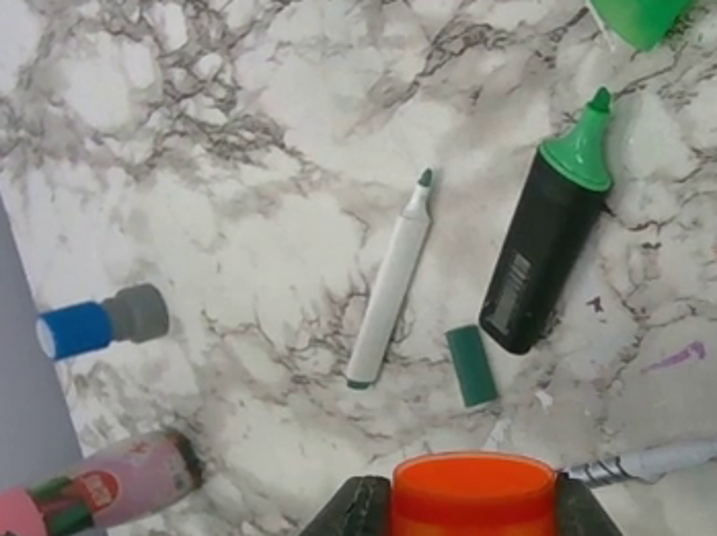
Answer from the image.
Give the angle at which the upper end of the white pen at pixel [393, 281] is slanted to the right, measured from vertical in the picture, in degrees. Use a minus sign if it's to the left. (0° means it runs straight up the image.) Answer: 19
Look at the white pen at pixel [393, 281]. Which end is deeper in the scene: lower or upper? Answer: The lower end
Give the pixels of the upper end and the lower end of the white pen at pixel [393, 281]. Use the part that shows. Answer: [432, 172] and [355, 388]
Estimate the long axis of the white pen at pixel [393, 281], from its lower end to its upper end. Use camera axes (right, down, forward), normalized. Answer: x=0.26, y=-0.79, z=-0.55
